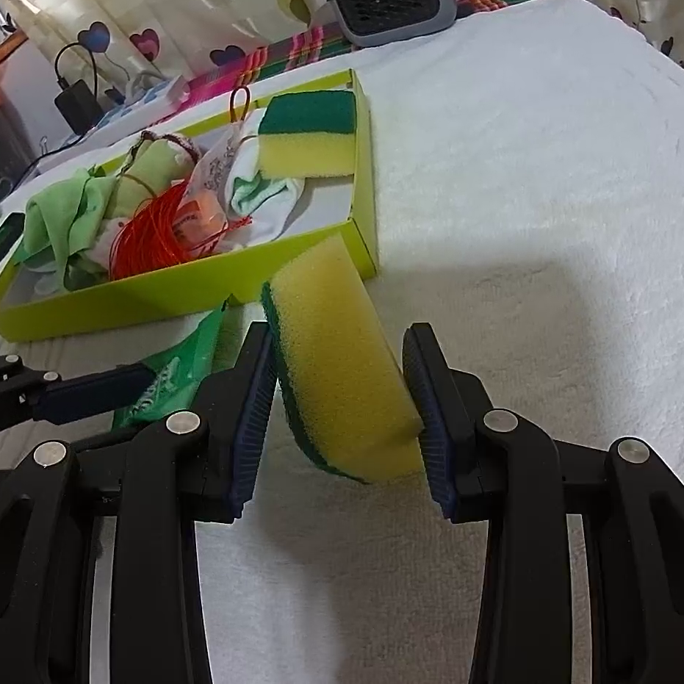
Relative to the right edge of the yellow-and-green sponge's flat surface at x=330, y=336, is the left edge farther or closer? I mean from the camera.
Farther.
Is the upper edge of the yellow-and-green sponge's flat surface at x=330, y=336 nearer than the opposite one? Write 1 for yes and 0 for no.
0
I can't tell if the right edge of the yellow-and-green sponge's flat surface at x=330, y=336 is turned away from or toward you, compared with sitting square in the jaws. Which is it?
Toward me.
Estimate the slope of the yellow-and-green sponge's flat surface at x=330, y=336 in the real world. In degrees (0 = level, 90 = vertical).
4 deg.
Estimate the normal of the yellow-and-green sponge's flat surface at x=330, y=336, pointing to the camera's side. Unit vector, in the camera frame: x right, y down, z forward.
(-0.36, -0.46, -0.82)
